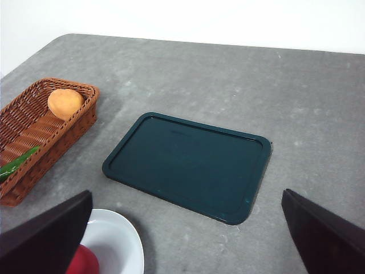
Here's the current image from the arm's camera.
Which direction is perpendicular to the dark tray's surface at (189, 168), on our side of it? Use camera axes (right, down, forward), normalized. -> (-0.19, -0.66, -0.72)
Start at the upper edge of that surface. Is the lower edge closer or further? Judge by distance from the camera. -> closer
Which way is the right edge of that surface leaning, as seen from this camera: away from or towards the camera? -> towards
